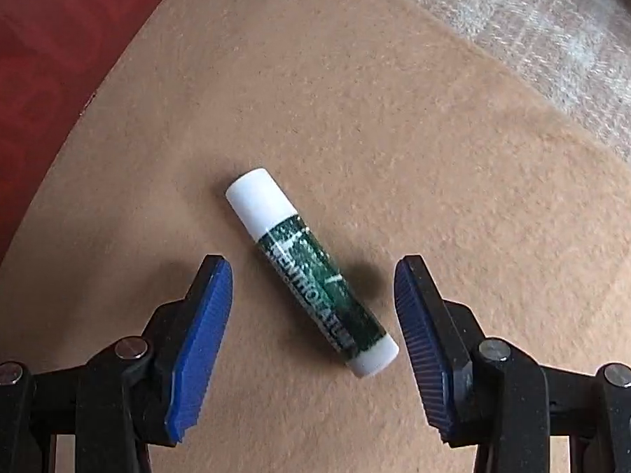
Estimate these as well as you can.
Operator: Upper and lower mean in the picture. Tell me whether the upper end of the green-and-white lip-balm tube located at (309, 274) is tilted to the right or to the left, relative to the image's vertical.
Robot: to the left
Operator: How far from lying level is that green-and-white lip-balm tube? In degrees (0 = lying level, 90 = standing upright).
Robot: 2 degrees
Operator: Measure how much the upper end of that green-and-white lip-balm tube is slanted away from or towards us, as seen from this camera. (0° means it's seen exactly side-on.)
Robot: 0 degrees
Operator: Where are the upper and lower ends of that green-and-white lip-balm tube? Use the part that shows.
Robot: (240, 176) and (381, 370)
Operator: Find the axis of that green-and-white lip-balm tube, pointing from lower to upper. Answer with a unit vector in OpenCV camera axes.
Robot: [-0.58, -0.81, 0.06]
